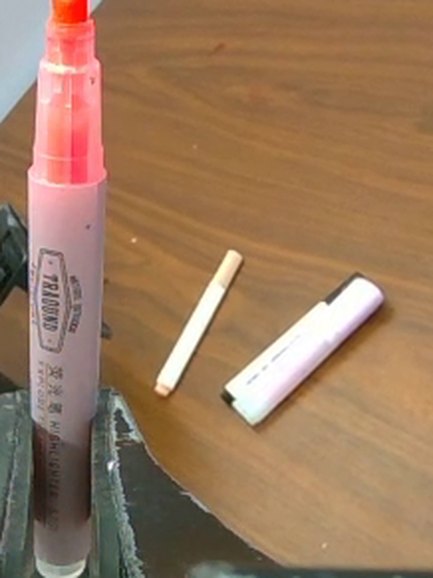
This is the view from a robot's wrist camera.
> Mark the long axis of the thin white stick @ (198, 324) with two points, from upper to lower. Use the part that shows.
(237, 252) and (159, 395)
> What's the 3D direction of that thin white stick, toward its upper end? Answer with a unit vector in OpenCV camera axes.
[0.44, -0.82, 0.36]
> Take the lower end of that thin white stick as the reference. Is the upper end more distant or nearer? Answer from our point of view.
more distant
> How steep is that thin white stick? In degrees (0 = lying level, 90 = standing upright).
0°
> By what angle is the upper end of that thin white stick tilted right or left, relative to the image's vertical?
right by 29°
